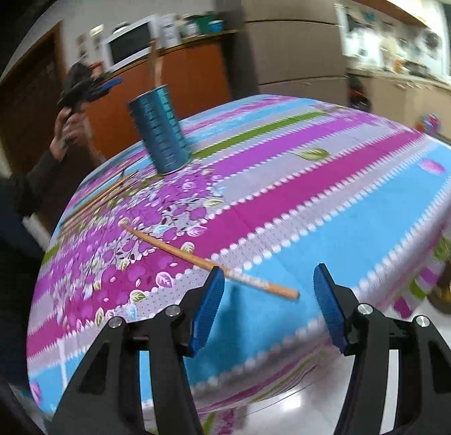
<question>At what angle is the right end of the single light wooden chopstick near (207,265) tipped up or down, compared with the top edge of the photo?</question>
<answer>down by 22°</answer>
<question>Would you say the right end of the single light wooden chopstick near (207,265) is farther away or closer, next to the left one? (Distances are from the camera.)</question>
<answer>closer</answer>
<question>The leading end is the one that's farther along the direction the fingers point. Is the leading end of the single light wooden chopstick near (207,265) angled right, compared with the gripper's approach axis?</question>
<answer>no</answer>
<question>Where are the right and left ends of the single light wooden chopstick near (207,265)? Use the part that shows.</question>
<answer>(299,296) and (120,224)</answer>
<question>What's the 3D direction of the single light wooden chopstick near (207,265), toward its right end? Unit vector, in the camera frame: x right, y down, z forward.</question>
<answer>x=0.80, y=0.17, z=-0.58</answer>
